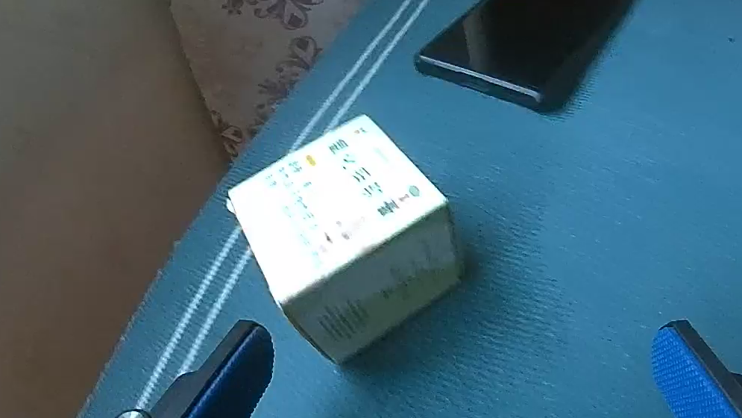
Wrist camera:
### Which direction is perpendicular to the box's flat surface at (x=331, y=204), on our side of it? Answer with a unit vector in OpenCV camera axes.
[-0.21, -0.55, -0.81]

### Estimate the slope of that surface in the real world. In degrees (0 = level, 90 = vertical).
3 deg.

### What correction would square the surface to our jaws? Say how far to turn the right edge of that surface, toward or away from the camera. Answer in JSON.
{"turn": "away", "degrees": 4}

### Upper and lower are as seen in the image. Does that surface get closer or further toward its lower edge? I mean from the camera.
Closer.

